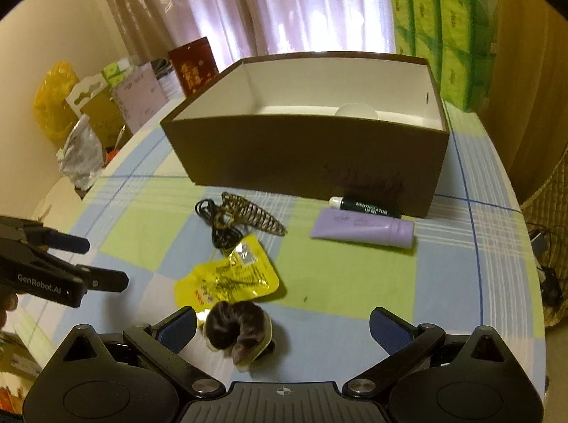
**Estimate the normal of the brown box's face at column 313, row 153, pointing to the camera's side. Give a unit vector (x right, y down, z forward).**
[-0.35, 0.75, -0.56]

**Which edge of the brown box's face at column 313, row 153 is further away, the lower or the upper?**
Lower

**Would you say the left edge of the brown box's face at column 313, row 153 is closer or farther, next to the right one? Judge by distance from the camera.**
Farther

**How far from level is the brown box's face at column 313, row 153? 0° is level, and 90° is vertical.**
89°

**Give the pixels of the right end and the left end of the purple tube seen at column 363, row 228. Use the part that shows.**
column 413, row 236 and column 312, row 221

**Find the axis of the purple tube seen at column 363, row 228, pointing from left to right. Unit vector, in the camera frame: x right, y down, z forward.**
[0.82, 0.09, -0.56]

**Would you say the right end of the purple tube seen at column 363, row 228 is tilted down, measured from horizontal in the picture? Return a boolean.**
True

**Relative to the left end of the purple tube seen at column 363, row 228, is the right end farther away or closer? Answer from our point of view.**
Closer

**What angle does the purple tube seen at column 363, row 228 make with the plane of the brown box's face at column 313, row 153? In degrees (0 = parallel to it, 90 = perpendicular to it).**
5°

